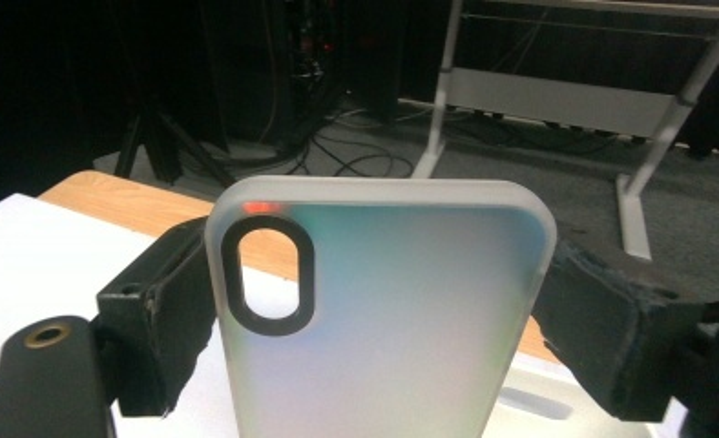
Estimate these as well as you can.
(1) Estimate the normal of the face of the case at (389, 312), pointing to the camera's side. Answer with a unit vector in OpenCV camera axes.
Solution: x=0.08, y=0.44, z=-0.89
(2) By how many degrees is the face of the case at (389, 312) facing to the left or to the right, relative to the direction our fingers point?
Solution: right by 1°
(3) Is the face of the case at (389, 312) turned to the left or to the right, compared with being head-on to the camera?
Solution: right
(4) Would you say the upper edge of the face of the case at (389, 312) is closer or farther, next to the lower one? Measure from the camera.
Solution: closer
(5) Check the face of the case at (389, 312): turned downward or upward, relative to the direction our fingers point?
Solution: down
